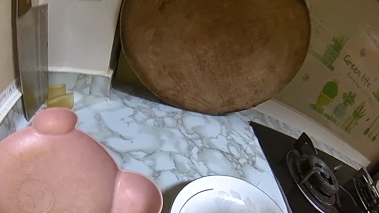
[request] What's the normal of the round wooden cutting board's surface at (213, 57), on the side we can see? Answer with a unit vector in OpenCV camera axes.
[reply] [0.19, 0.58, -0.80]
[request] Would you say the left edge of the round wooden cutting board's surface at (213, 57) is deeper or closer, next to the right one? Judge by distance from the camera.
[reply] closer
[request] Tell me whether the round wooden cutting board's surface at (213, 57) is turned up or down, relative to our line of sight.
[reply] down
